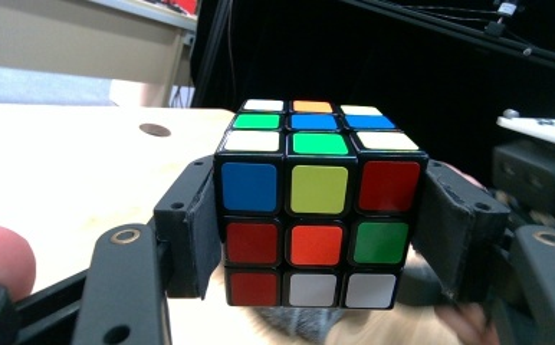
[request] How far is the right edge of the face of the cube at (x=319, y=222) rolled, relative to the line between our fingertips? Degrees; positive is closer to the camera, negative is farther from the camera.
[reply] 1
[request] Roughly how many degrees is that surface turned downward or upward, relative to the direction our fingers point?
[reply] 3° downward
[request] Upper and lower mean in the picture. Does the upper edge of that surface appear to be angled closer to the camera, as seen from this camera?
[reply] Yes
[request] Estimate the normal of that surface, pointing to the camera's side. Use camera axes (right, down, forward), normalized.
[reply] [-0.04, 0.36, -0.93]
